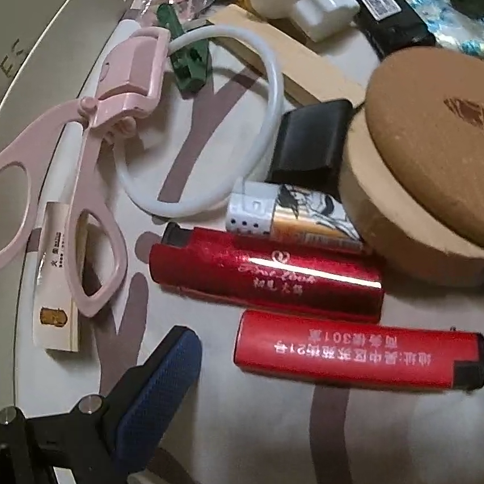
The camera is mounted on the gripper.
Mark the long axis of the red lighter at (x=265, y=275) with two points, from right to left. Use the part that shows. (x=382, y=298) and (x=150, y=248)
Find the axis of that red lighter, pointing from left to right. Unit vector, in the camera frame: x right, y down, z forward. [0.94, 0.19, -0.28]
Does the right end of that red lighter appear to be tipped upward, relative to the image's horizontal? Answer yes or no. No.
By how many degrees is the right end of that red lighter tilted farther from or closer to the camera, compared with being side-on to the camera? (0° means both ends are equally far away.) Closer to the camera by 12°.
